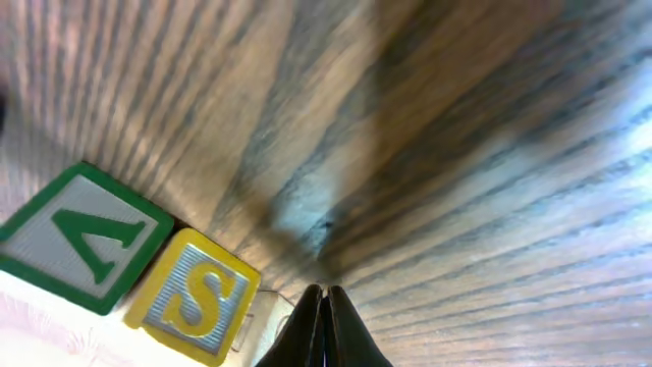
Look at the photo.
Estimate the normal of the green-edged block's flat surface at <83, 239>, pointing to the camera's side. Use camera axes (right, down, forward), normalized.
[0.64, -0.36, -0.68]
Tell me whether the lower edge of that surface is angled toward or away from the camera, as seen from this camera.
toward
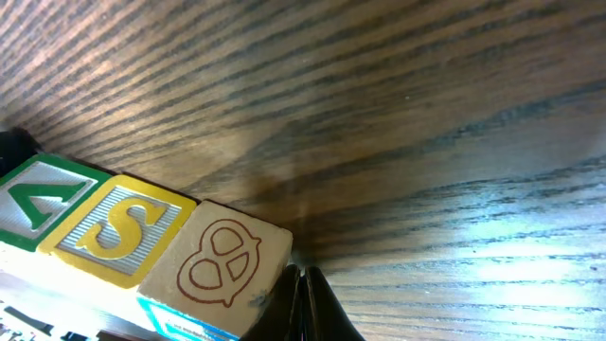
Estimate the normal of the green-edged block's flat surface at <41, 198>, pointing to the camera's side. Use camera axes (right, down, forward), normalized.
[0.06, -0.61, -0.79]
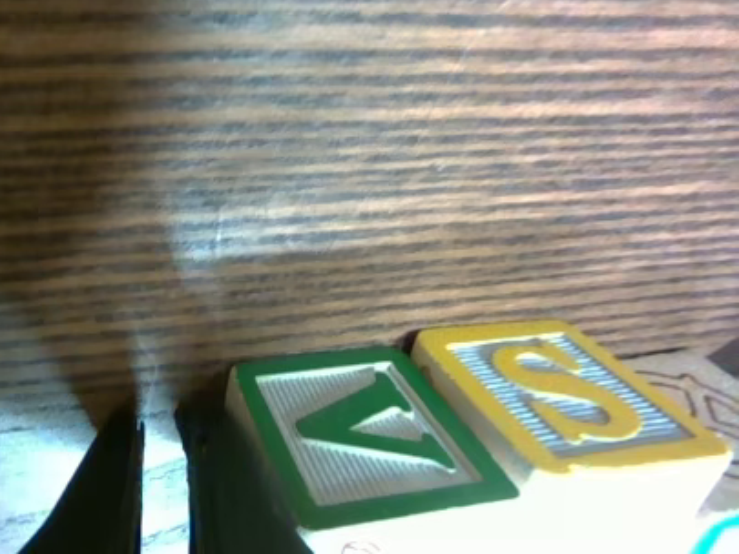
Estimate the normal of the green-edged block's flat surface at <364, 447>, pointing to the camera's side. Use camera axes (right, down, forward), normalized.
[0.26, -0.76, -0.59]
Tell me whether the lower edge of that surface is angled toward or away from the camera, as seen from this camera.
toward
